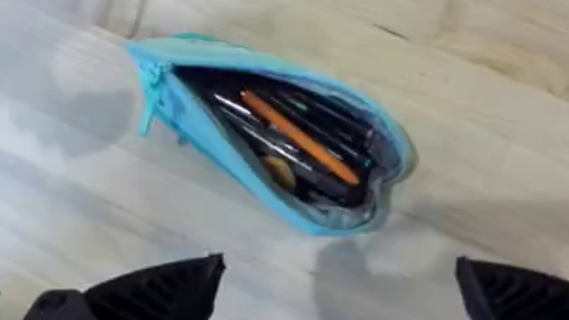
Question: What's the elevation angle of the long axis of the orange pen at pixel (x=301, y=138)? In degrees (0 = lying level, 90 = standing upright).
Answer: 1°

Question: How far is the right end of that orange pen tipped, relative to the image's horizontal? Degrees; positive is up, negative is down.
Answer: -38

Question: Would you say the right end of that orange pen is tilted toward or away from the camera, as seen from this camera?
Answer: toward

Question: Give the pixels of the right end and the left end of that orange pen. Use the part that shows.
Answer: (x=358, y=183) and (x=241, y=92)

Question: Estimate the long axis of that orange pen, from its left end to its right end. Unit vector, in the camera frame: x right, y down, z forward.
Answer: x=0.77, y=0.60, z=-0.22

